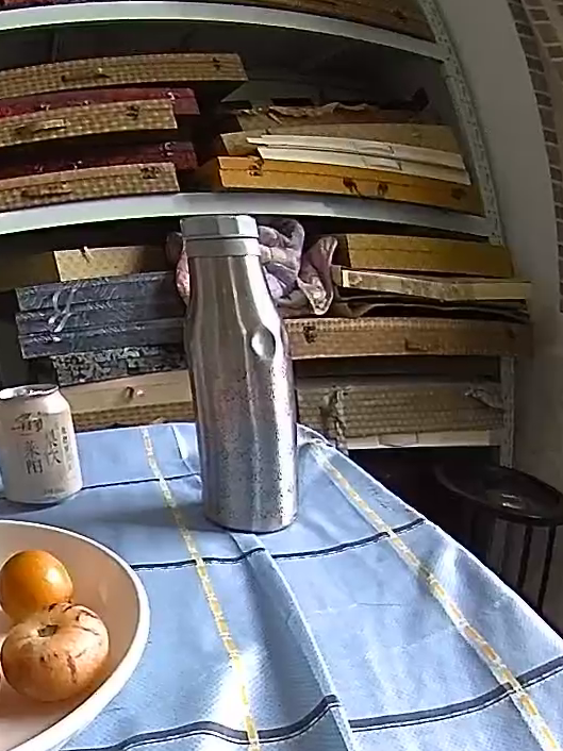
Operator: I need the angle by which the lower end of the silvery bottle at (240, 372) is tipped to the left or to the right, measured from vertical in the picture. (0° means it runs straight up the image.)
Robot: right by 6°
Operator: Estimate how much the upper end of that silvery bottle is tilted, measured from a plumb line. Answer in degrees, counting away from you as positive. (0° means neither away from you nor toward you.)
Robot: 5
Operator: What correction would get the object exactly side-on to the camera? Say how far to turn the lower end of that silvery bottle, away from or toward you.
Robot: turn it toward me by 5°
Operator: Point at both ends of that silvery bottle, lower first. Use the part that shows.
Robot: (250, 531) and (214, 216)
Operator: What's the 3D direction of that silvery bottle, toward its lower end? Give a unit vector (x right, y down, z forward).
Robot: (0.04, 1.00, 0.09)
